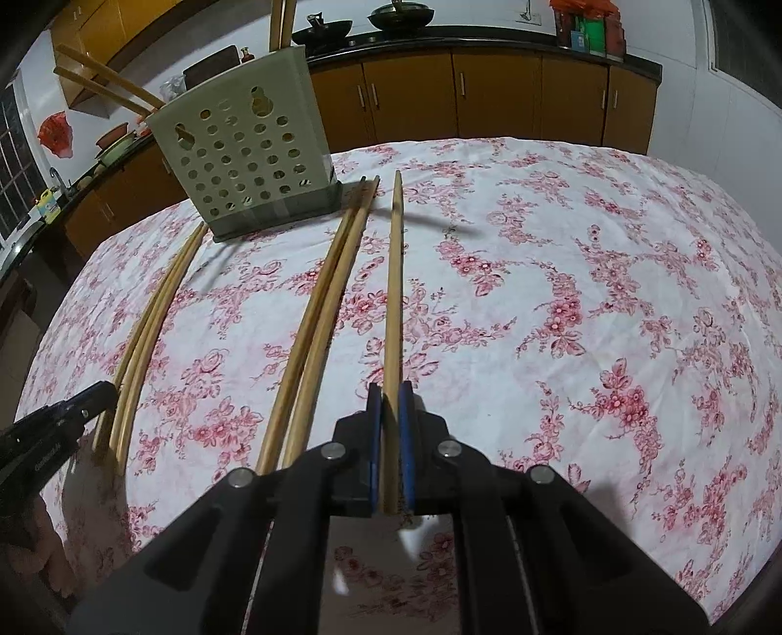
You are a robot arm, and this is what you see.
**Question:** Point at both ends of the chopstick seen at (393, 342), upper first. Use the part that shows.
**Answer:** (398, 170) and (387, 514)

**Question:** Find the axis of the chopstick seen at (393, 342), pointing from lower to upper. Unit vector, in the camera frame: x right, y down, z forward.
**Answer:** (0.03, -0.79, 0.61)

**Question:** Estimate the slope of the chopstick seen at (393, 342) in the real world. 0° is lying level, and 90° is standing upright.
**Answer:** 0 degrees

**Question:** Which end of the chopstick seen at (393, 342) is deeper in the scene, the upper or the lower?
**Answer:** upper

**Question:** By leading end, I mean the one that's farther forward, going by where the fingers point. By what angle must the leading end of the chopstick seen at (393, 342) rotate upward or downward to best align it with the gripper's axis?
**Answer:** turn it 38 degrees down

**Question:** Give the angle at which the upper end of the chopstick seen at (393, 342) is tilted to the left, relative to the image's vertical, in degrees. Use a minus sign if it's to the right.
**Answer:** -2

